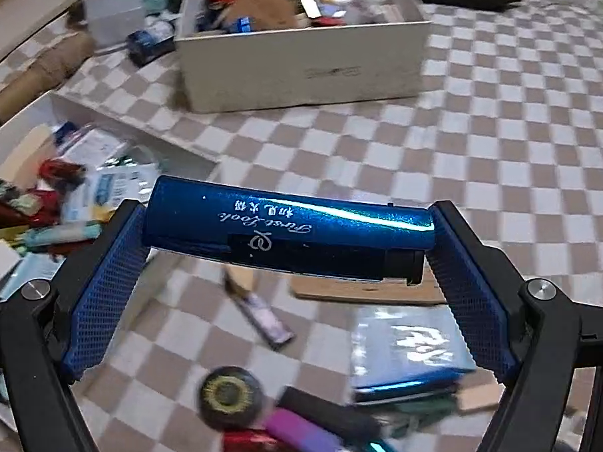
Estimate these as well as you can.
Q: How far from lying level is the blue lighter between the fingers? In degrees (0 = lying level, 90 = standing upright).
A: 8 deg
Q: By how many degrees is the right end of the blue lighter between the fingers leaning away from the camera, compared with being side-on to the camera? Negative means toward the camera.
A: 0
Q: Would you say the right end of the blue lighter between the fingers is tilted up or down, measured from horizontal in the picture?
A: down
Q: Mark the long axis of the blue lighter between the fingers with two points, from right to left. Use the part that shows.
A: (433, 251) and (146, 205)
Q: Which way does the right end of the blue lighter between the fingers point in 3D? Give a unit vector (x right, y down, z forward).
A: [0.99, 0.16, 0.03]
